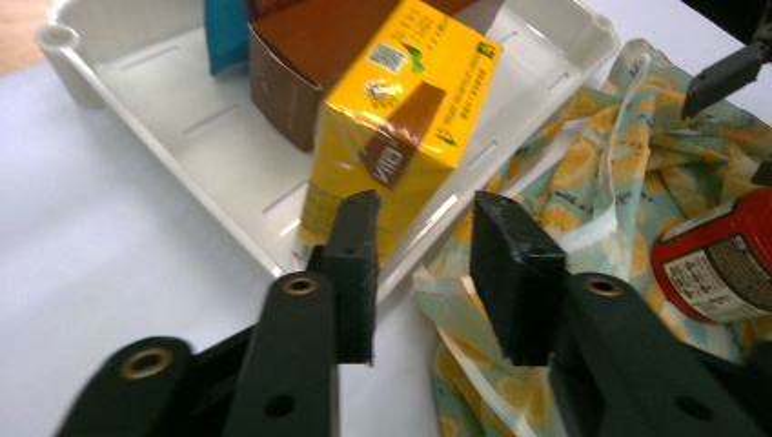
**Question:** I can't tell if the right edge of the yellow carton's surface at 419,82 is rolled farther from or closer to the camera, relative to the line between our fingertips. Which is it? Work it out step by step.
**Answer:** Normal (right, down, forward): [0.25, -0.44, -0.86]
Line between the fingertips: [1.00, 0.00, 0.00]
Result: Farther from the camera.

